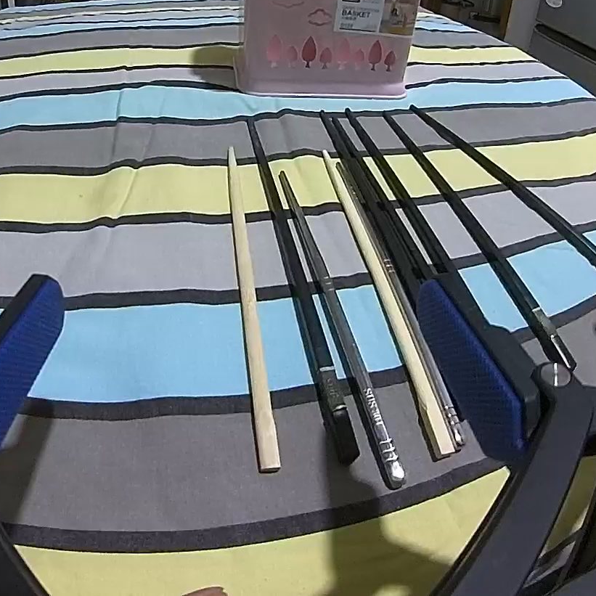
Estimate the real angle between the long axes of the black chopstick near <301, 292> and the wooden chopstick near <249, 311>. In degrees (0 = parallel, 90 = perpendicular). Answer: 3°.
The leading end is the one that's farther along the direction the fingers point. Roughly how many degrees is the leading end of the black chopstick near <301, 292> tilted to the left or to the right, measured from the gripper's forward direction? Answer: Left by 7°.
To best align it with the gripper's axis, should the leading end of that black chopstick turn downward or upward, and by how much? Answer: Turn it down by 18°.
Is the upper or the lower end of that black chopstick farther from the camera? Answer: Upper.
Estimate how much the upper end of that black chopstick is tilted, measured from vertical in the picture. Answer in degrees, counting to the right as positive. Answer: -16
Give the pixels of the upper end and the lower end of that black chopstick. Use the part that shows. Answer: <249, 119> and <349, 464>
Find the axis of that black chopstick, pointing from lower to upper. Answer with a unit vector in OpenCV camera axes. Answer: [-0.22, -0.78, 0.59]
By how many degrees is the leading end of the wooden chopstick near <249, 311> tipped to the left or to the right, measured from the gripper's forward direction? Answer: Left by 4°.
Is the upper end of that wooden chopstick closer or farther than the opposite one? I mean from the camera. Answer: Farther.
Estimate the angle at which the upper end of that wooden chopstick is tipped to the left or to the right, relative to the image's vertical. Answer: Left by 7°.
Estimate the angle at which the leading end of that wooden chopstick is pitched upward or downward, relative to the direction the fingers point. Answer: Up by 17°.
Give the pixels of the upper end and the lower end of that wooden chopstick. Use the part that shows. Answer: <230, 147> and <269, 472>
